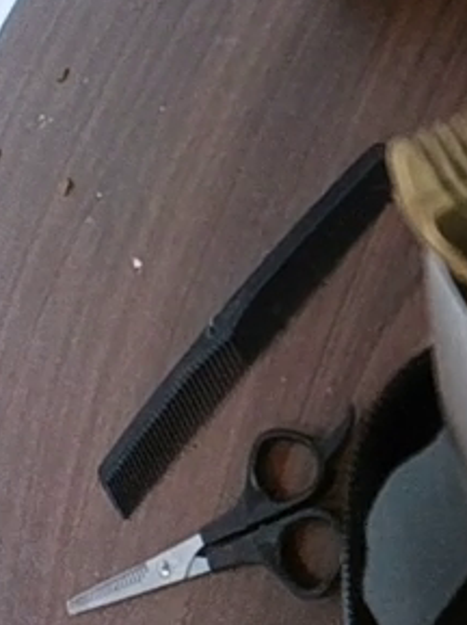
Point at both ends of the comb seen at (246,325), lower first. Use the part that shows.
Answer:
(108,502) and (394,158)
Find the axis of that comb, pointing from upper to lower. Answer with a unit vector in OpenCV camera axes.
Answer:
[-0.62, 0.71, 0.33]
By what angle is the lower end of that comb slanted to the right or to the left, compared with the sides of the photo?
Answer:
40° to the left
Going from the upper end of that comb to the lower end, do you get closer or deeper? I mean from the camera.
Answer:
deeper
